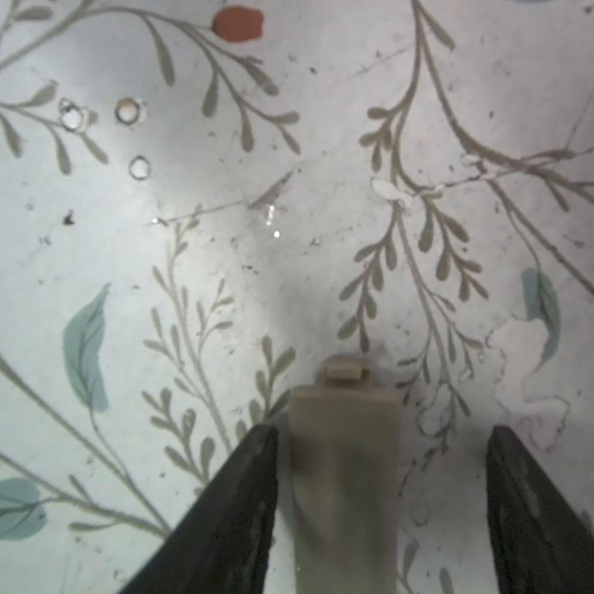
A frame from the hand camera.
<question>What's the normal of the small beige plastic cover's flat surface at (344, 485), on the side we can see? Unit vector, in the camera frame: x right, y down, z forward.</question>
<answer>x=-0.22, y=0.29, z=-0.93</answer>
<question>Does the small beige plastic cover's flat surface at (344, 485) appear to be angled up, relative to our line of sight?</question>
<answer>No.</answer>
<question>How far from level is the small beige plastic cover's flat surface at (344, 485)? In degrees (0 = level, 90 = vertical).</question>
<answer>2 deg.</answer>
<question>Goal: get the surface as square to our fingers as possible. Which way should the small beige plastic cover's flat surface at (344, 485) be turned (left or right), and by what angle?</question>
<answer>Turn it right by 2 deg.</answer>
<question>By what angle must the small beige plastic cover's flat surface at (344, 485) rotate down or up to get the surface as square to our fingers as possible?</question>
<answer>Turn it down by 20 deg.</answer>
